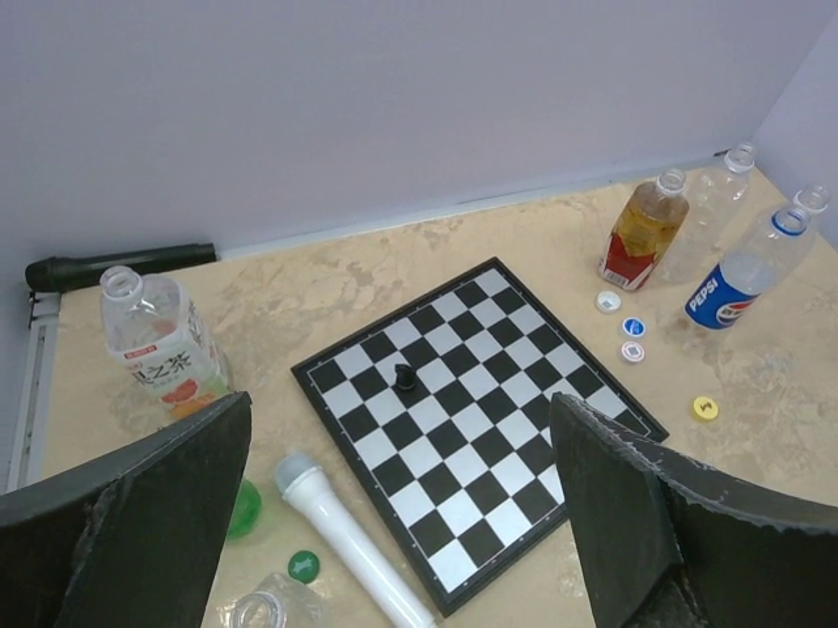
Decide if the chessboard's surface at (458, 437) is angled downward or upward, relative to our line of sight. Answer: Up
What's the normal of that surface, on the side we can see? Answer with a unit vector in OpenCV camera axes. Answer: [0.01, -0.56, -0.83]
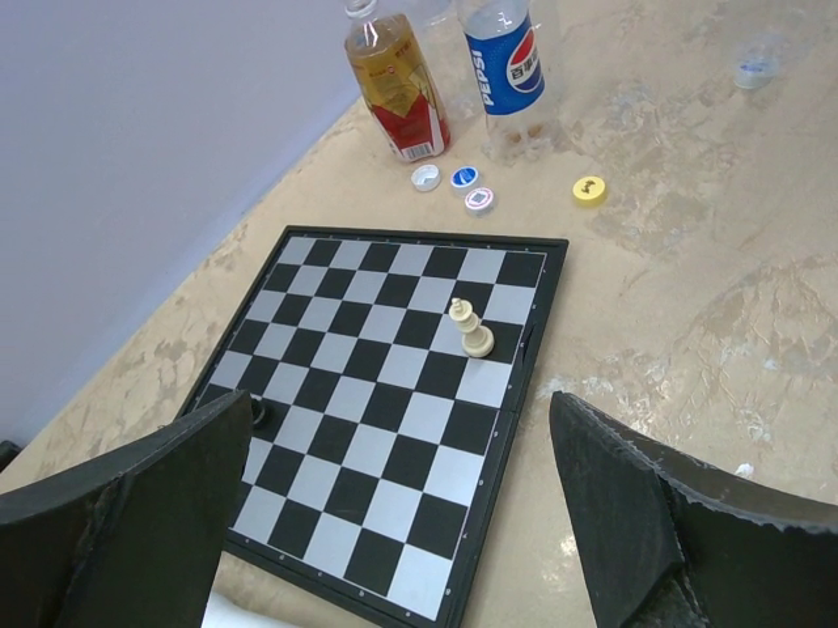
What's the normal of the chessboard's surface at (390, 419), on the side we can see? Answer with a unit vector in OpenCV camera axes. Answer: [-0.35, -0.53, -0.77]
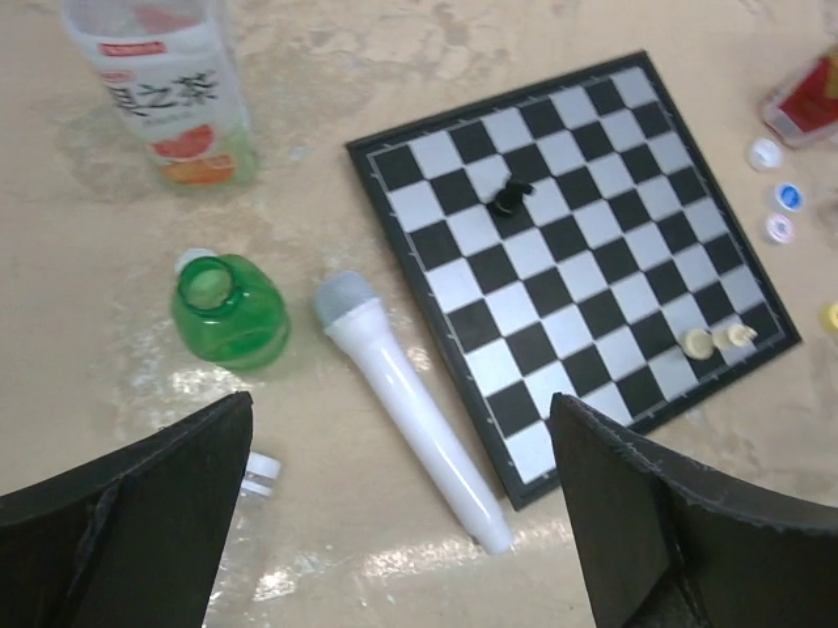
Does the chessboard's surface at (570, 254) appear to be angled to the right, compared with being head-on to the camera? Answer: Yep
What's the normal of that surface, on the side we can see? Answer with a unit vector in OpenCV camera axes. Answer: [0.19, -0.20, -0.96]
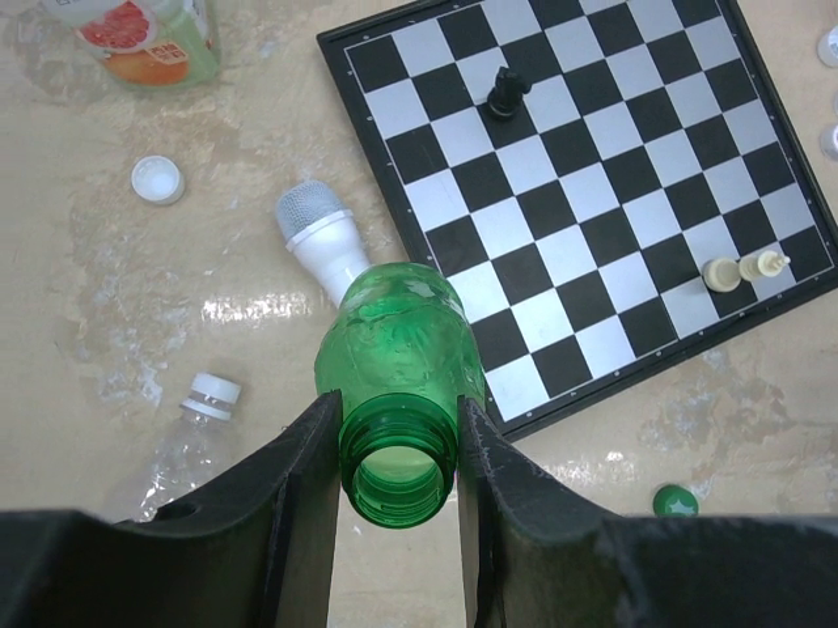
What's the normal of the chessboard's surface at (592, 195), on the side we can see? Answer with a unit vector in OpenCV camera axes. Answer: [0.09, -0.08, -0.99]
